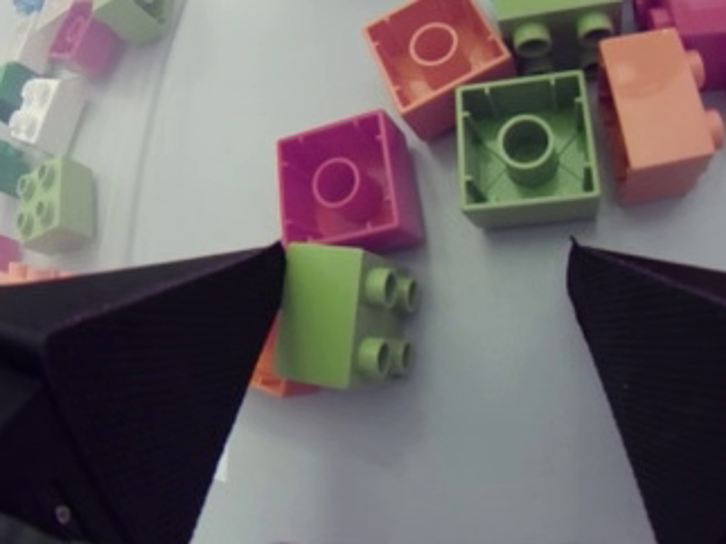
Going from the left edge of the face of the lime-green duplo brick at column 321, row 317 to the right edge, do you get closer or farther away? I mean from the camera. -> Closer.
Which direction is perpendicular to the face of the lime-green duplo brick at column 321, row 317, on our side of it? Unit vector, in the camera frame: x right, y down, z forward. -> [-0.39, -0.12, -0.91]
